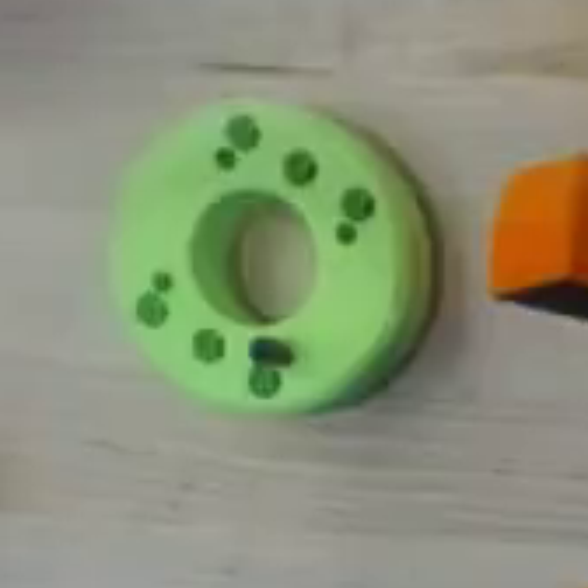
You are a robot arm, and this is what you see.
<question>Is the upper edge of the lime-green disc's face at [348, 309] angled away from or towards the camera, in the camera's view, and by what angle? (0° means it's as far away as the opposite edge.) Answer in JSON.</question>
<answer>{"direction": "away", "degrees": 5}</answer>
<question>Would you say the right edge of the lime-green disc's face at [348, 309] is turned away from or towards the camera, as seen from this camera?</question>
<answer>Towards</answer>
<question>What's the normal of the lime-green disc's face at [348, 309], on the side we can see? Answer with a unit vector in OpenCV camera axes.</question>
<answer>x=-0.49, y=-0.08, z=-0.87</answer>
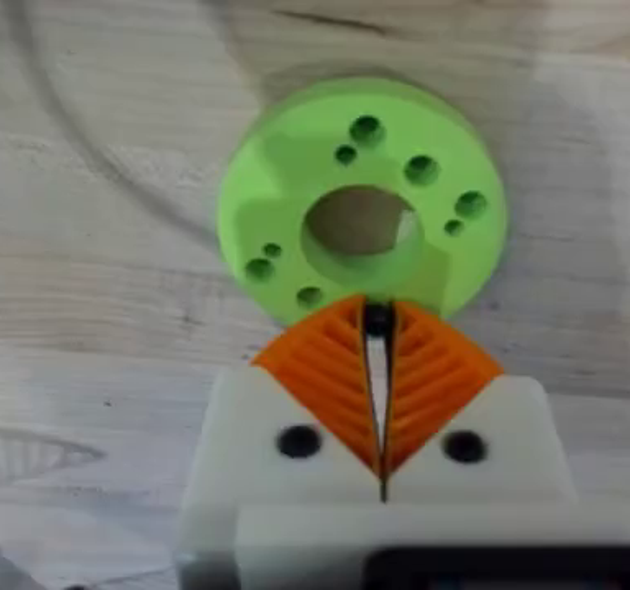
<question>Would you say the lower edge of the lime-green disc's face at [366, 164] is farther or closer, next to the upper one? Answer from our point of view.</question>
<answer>Farther</answer>
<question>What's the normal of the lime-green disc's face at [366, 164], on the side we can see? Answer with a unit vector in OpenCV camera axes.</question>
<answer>x=-0.06, y=0.58, z=-0.81</answer>
